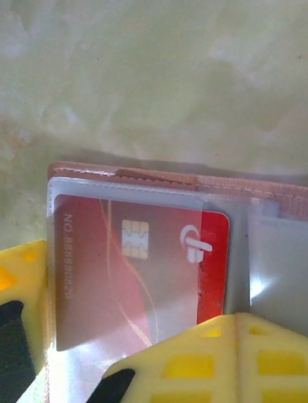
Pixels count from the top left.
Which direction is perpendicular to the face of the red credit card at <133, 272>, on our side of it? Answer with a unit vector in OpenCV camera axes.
(-0.48, 0.14, -0.87)
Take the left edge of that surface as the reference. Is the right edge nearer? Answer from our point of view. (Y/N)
Y
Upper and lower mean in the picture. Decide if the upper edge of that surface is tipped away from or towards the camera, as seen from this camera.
towards the camera
